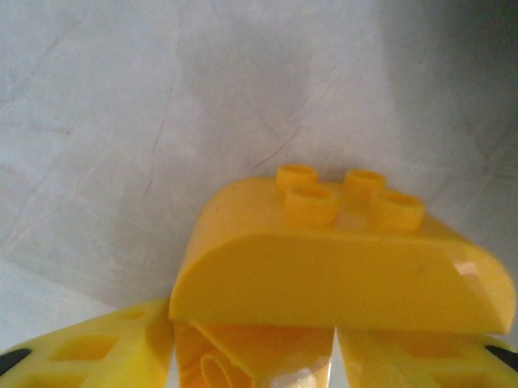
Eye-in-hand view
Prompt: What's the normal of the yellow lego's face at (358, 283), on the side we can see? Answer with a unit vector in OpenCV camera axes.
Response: (-0.02, 0.28, -0.96)

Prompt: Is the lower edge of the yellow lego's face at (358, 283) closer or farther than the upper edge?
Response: farther

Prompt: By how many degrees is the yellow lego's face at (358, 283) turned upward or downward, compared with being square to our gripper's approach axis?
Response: 10° up

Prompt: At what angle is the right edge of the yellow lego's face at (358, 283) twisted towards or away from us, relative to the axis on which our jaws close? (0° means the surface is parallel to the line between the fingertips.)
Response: 2° towards

